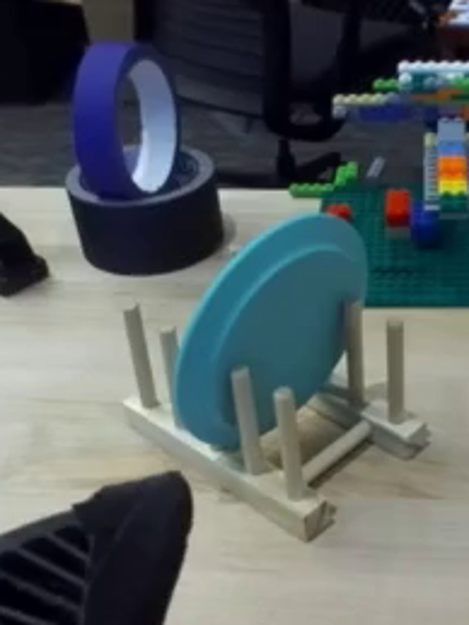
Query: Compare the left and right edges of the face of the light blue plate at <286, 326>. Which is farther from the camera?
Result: Right
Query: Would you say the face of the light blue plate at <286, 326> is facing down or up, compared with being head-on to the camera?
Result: Down
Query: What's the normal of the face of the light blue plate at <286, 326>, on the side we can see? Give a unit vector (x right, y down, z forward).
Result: (0.65, 0.46, -0.60)
